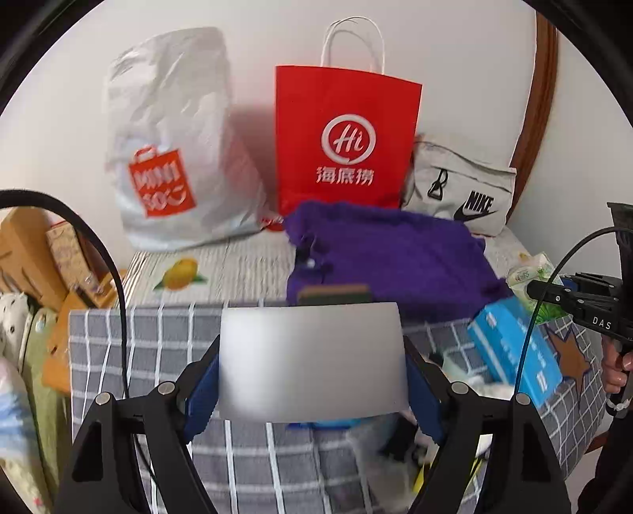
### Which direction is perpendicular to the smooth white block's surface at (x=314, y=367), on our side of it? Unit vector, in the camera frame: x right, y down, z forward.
x=0.04, y=-0.43, z=-0.90

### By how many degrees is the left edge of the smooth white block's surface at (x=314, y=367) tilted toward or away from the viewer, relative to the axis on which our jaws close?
1 degree toward

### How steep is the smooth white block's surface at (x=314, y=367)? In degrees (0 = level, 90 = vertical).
22 degrees

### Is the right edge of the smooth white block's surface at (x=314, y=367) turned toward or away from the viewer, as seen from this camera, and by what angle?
2 degrees away

